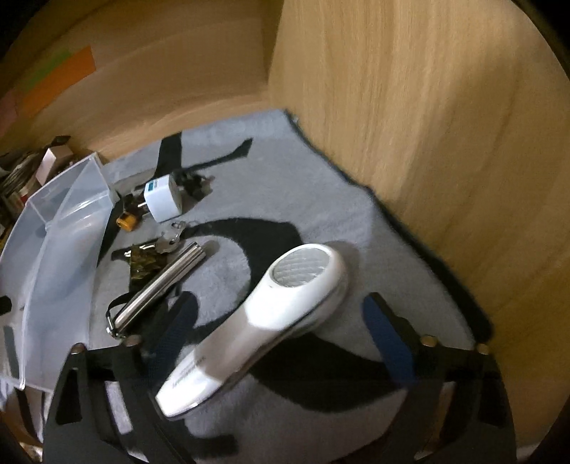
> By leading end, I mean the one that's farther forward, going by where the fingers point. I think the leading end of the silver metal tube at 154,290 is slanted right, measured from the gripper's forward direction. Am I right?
yes
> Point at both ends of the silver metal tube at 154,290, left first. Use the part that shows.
109,333 and 201,247
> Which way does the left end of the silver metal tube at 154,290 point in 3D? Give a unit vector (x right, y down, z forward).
[-0.58, 0.58, -0.58]
